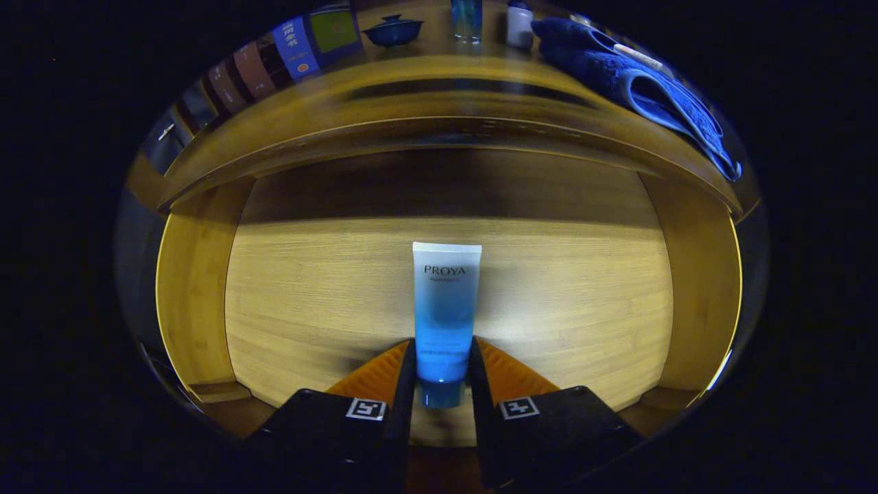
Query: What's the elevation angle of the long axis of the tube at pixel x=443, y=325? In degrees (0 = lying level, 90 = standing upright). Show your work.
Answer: Ends: lower x=441, y=407; upper x=446, y=241
Axis, upper to lower (right, down, forward): [-0.02, 1.00, -0.03]
Up: [-0.07, -0.23, -0.97]
Result: 11°
